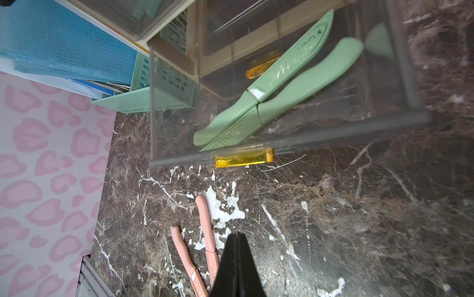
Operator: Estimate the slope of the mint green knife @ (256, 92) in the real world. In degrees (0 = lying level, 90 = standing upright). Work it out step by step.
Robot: Ends: right (338, 19); left (196, 146)
Axis, left to right (right, down, forward): x=0.75, y=-0.54, z=-0.37
Up: x=-0.54, y=-0.15, z=-0.83
Result: 1°.
